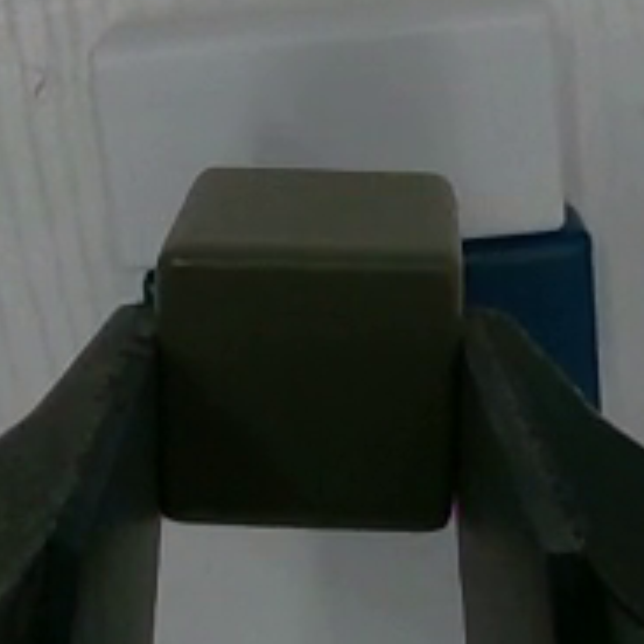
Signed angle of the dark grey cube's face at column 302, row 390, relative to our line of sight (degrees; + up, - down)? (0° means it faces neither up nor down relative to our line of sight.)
-22
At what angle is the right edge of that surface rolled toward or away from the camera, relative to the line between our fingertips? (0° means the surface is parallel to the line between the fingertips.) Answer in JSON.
{"direction": "toward", "degrees": 6}
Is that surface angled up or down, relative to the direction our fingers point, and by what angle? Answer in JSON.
{"direction": "up", "degrees": 39}
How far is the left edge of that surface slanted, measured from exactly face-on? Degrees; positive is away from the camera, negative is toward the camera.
7
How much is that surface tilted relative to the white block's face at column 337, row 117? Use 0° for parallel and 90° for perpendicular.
7 deg.
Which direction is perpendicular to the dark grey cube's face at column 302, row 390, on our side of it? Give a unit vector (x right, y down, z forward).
[-0.11, 0.33, -0.94]
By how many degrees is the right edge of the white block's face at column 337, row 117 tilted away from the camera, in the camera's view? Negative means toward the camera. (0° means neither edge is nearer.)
1
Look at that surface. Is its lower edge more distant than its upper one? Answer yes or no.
Yes.
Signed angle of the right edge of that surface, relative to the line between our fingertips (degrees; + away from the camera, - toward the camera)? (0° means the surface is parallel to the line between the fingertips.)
1
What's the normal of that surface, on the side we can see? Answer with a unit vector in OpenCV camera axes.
[0.01, 0.35, -0.94]
